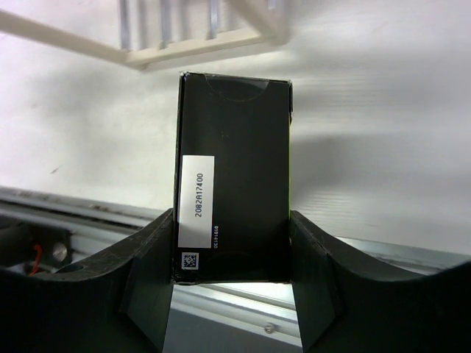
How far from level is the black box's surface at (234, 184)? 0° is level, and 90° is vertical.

34 degrees

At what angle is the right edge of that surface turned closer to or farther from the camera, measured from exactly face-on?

6 degrees farther from the camera

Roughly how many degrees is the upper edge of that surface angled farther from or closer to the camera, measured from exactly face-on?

5 degrees farther from the camera

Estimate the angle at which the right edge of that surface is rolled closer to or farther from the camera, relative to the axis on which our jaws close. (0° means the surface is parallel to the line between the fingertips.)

5 degrees farther from the camera

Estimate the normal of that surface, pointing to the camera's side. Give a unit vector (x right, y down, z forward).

(0.11, -0.11, -0.99)

